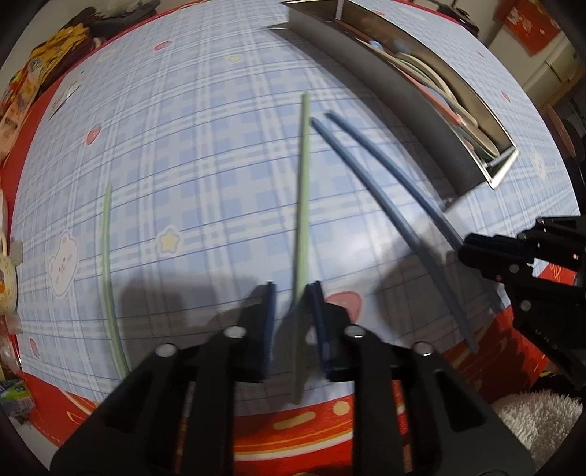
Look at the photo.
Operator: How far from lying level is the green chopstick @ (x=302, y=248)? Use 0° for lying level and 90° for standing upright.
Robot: 0 degrees
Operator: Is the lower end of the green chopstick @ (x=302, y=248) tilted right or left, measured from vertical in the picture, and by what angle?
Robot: left by 2 degrees
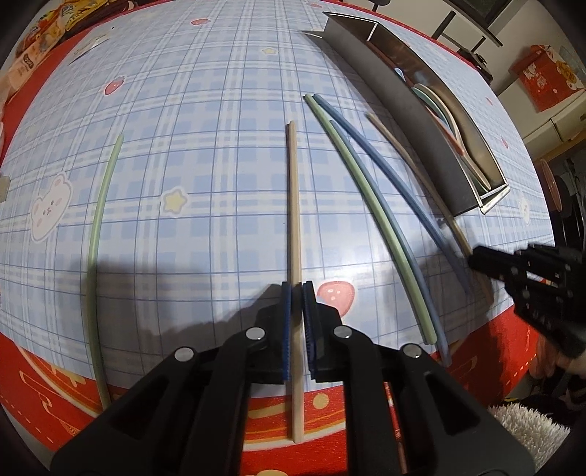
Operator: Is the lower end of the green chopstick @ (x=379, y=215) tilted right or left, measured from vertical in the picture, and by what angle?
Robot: right by 27 degrees
